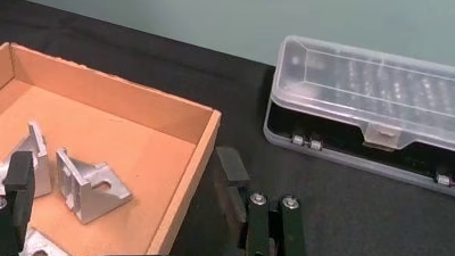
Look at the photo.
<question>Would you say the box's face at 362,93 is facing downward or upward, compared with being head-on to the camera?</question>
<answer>upward</answer>
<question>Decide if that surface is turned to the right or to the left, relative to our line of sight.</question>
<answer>to the right</answer>
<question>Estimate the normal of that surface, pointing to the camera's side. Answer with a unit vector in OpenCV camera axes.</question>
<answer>[0.17, -0.67, -0.73]</answer>
